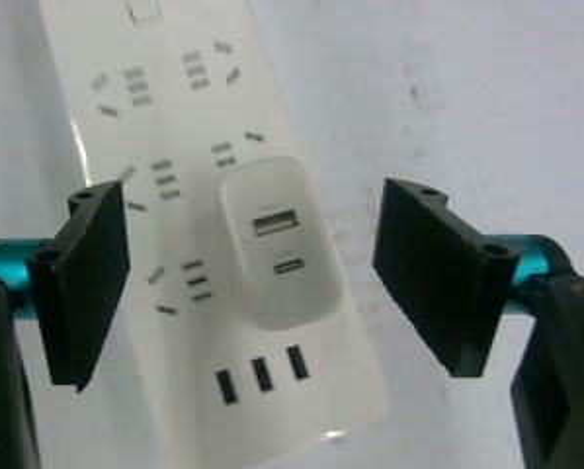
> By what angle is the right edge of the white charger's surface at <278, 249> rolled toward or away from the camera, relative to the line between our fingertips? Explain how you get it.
Normal (right, down, forward): x=0.18, y=-0.15, z=-0.97
Line between the fingertips: x=0.98, y=0.01, z=0.18
Result: 0°
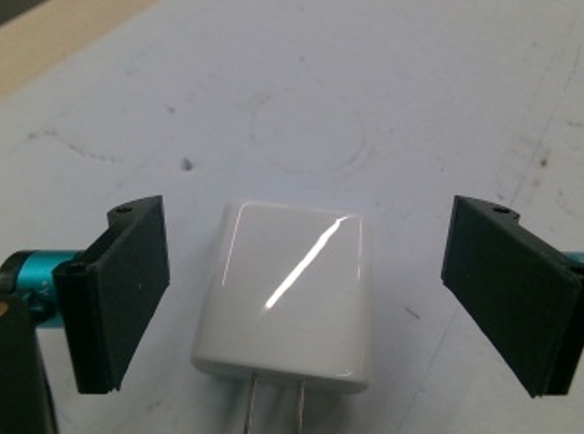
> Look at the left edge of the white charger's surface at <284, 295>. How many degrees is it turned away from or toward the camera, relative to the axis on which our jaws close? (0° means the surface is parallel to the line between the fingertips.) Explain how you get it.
Normal (right, down, forward): x=0.08, y=-0.50, z=-0.86
Line between the fingertips: x=1.00, y=0.00, z=0.05
Result: 2° toward
